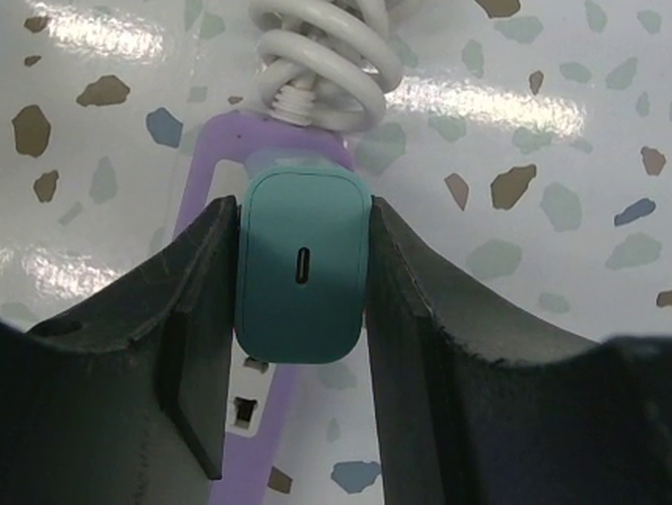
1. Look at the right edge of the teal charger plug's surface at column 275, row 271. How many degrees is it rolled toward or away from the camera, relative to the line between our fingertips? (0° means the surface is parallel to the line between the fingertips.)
5 deg away
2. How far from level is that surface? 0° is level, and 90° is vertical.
6 deg
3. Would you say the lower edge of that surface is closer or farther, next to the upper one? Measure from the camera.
farther
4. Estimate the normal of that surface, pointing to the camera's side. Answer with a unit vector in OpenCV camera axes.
[0.14, 0.23, -0.96]
